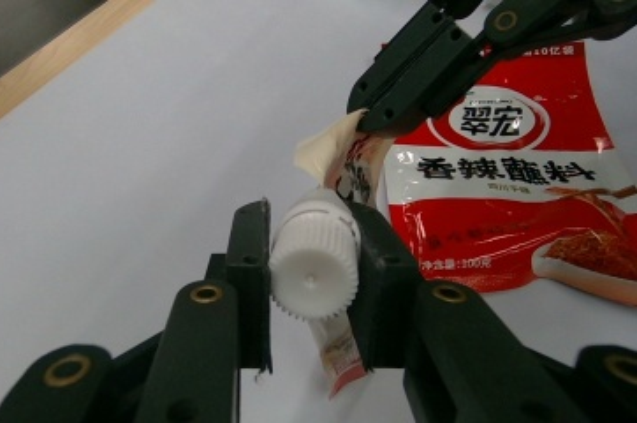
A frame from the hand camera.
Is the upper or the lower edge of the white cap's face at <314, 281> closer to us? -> the upper edge
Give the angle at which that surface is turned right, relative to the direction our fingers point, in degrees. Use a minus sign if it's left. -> -5
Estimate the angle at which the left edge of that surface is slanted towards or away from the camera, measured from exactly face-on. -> 2 degrees towards the camera
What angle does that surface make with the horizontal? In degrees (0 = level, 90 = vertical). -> 44 degrees
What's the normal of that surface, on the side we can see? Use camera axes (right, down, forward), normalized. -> x=0.05, y=0.23, z=-0.97
